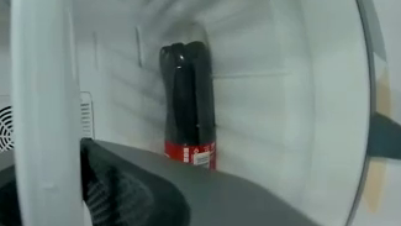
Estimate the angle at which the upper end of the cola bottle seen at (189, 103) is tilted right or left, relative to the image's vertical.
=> Left by 2°
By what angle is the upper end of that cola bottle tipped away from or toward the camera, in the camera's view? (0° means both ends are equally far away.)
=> Toward the camera by 4°
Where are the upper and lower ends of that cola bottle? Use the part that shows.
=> (184, 41) and (188, 168)
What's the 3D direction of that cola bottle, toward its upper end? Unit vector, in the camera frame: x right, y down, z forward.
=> [-0.02, -0.99, -0.11]
